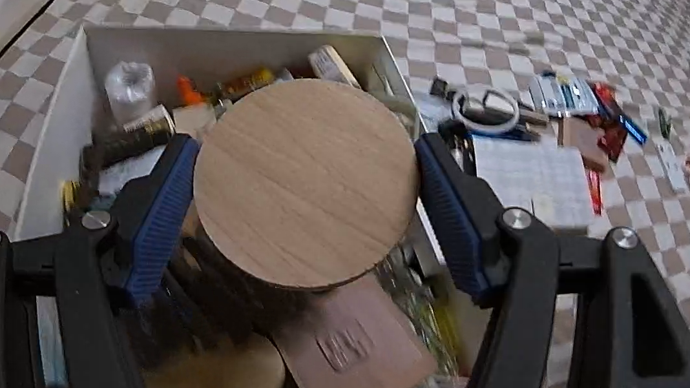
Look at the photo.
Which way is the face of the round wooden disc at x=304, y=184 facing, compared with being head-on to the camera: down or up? up
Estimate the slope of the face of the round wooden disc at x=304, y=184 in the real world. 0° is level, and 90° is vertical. 14 deg
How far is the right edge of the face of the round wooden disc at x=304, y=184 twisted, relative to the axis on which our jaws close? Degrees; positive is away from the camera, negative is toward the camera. -3
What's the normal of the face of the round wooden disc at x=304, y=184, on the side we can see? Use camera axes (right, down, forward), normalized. x=0.05, y=-0.28, z=-0.96
